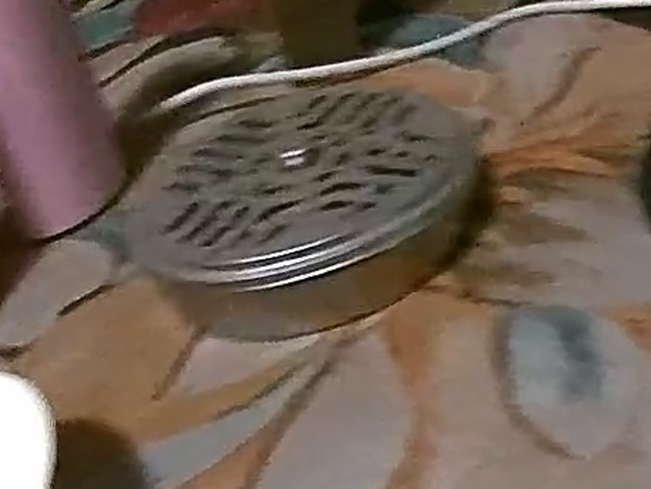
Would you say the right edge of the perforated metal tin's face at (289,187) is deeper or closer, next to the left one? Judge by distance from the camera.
closer
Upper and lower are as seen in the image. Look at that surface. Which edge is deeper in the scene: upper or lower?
upper
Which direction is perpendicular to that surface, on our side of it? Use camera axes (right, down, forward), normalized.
(-0.21, -0.79, -0.58)
